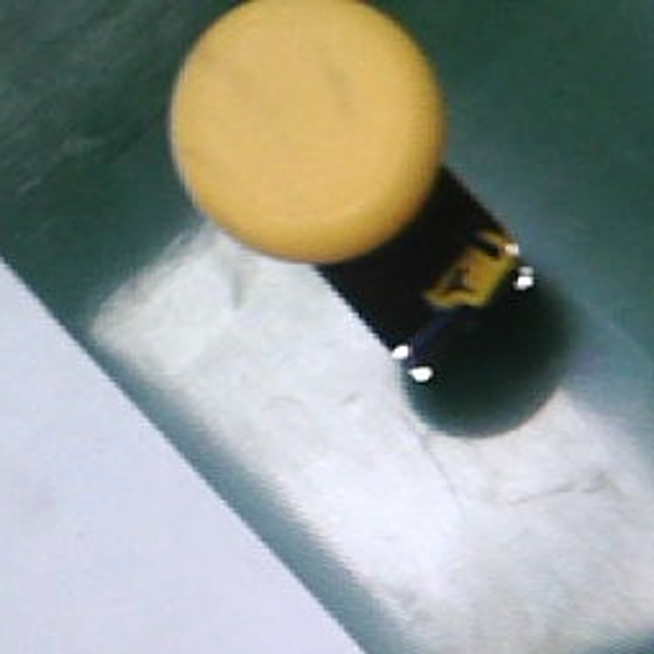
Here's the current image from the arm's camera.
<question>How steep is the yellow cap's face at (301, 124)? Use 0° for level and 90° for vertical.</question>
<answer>5°</answer>
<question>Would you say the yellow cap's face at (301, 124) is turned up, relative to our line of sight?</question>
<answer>yes</answer>
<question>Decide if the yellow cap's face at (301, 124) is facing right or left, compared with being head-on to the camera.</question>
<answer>left</answer>
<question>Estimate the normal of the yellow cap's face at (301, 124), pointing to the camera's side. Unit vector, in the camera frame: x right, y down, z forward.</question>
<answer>(-0.25, -0.17, -0.95)</answer>
